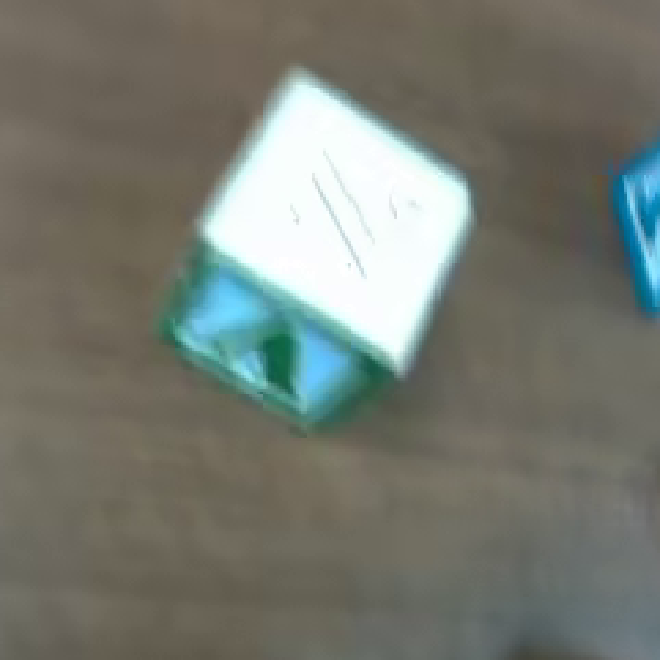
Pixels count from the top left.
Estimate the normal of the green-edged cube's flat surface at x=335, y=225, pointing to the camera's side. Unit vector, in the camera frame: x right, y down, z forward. (0.32, -0.36, -0.88)
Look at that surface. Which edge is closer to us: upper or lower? The lower edge.
